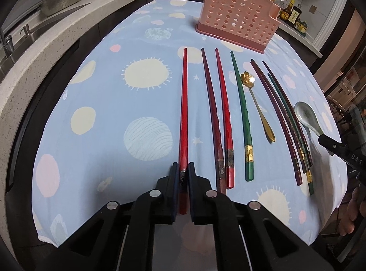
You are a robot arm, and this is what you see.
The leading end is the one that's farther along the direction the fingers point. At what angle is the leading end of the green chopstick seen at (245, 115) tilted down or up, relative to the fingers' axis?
46° up

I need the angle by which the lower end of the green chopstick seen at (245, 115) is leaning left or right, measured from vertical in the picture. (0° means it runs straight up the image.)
8° right

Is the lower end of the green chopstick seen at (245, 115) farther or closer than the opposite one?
Closer

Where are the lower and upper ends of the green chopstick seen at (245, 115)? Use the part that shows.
(249, 181) and (231, 51)

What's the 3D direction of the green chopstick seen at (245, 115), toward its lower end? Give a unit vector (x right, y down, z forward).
x=-0.12, y=0.89, z=-0.44

